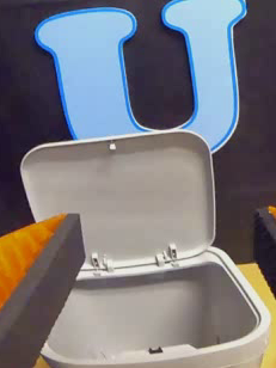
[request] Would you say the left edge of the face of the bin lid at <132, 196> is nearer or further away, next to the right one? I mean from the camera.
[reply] nearer
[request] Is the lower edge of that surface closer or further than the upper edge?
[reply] further
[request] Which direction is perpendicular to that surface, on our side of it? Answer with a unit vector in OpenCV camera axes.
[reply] (0.15, 0.53, -0.84)
